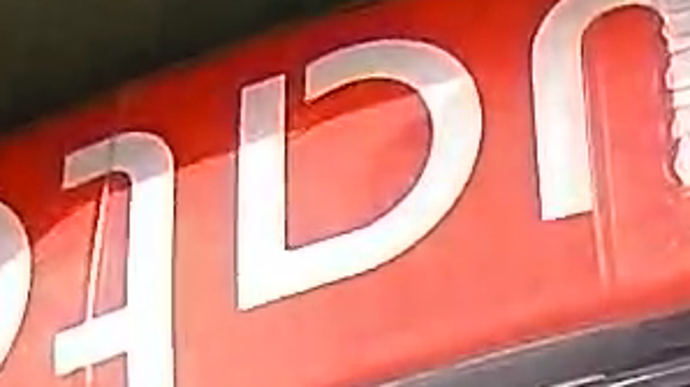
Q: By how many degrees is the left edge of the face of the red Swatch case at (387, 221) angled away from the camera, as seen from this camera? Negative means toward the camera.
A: 22
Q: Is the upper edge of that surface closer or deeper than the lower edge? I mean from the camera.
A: deeper
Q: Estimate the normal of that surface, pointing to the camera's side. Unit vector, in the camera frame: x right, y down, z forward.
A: (-0.36, -0.46, -0.81)
